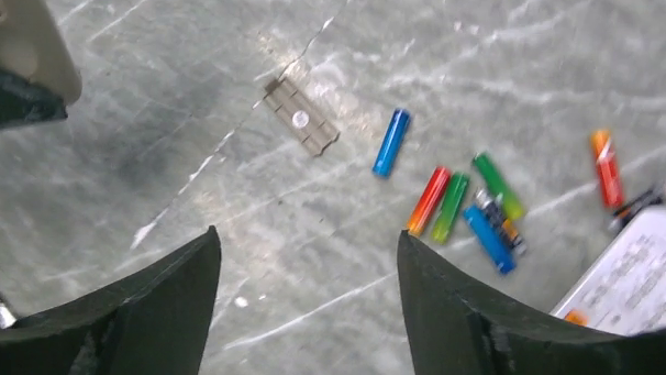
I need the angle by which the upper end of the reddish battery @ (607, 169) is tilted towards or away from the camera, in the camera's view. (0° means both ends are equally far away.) 6° away.
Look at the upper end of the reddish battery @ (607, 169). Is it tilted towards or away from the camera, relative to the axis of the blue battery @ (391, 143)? Towards.
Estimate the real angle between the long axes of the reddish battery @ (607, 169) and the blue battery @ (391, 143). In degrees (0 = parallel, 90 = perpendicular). 29°.
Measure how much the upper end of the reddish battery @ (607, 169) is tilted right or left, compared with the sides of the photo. 12° left.
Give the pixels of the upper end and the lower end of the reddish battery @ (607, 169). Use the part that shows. (598, 130) and (616, 208)
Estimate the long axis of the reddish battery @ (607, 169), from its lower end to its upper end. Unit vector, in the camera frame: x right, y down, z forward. [-0.12, -0.98, 0.15]
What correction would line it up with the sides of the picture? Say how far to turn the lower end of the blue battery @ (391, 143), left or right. Turn it 21° right.
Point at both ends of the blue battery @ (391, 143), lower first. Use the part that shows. (379, 175) and (404, 109)
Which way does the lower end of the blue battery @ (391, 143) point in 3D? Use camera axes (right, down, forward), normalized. [-0.37, 0.93, -0.06]
